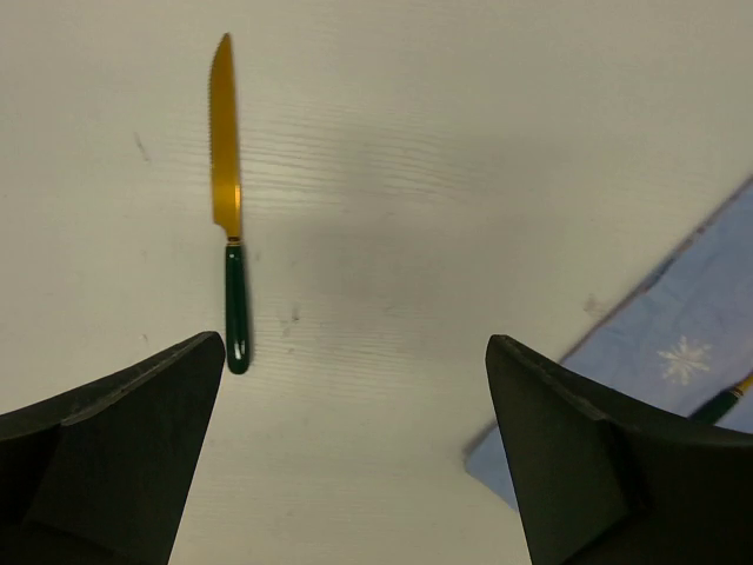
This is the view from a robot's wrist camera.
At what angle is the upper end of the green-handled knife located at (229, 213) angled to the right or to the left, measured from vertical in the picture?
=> to the left by 4°
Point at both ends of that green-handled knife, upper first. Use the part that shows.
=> (217, 33) and (240, 373)
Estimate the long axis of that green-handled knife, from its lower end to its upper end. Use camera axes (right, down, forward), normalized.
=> x=-0.01, y=-0.98, z=-0.17
